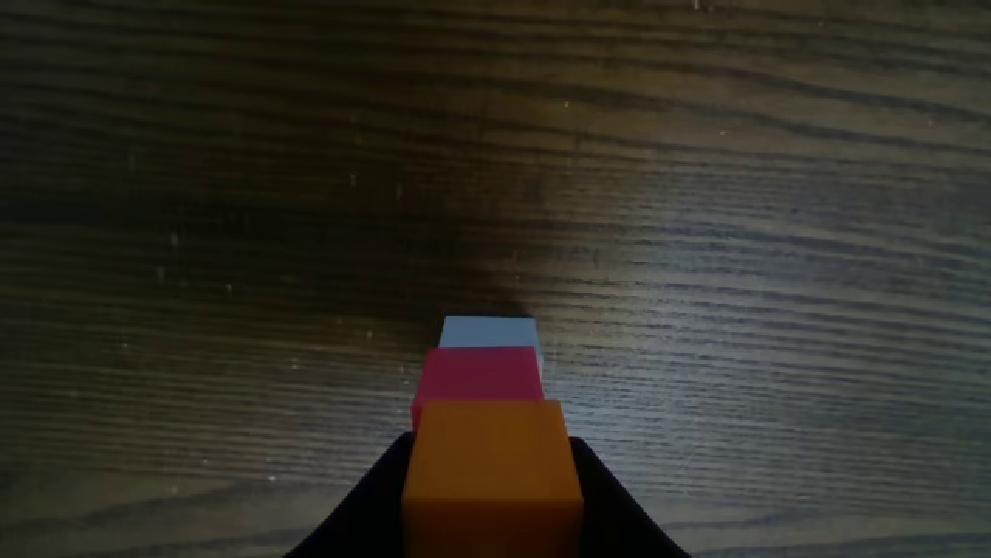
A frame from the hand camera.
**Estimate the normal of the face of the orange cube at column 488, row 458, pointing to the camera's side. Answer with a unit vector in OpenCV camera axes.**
(0.04, -0.90, -0.44)

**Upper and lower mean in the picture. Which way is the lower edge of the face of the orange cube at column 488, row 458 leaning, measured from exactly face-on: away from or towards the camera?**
Towards

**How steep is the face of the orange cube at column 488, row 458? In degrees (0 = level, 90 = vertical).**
80°

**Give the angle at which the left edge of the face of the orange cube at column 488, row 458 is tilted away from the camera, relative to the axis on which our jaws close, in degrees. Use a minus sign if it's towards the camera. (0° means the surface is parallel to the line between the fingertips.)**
0

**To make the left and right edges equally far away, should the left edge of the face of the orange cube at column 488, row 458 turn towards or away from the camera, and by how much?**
Turn it away from the camera by 3°

